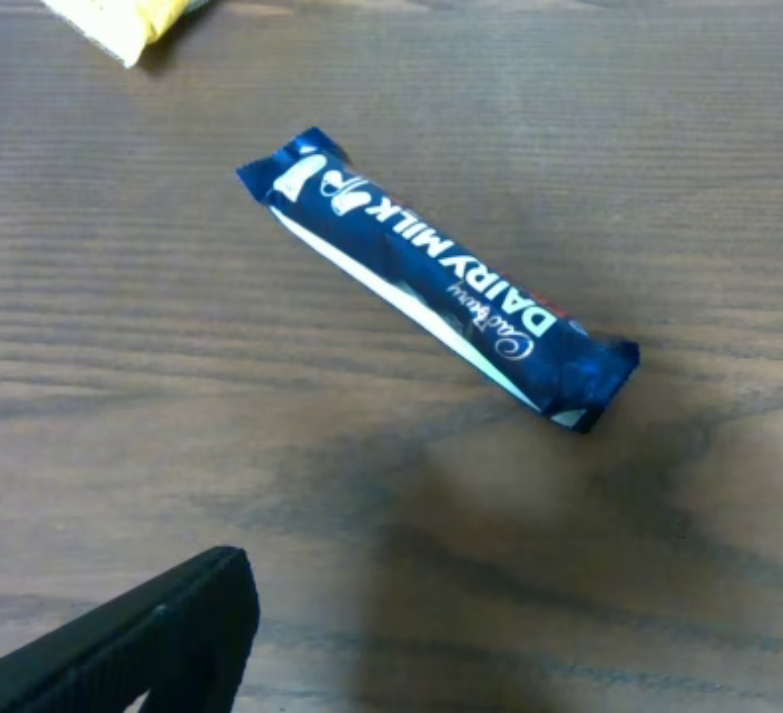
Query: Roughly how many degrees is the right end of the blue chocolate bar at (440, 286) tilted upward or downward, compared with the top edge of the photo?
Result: downward by 36 degrees
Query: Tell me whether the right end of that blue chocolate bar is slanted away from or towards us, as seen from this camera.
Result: towards us
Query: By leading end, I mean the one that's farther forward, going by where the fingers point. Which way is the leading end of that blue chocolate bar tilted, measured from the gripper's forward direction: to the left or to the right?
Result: to the left
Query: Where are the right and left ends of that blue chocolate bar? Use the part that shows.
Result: (608, 407) and (252, 151)
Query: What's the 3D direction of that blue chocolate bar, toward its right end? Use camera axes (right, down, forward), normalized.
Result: [0.71, 0.57, -0.42]
